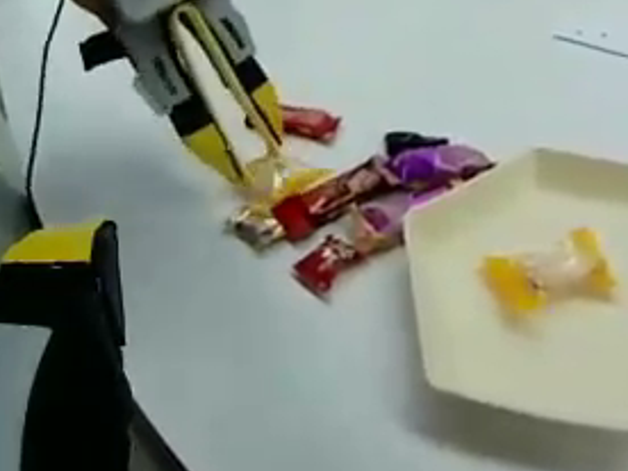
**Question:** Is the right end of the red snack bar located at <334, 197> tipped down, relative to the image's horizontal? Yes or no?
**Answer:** No

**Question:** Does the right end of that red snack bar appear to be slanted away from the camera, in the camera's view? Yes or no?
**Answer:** Yes

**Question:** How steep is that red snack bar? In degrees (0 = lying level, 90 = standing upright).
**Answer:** 2°

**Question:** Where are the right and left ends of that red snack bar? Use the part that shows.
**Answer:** <388, 166> and <279, 226>

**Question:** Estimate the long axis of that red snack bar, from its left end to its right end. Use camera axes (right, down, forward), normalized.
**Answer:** [0.82, -0.49, 0.29]

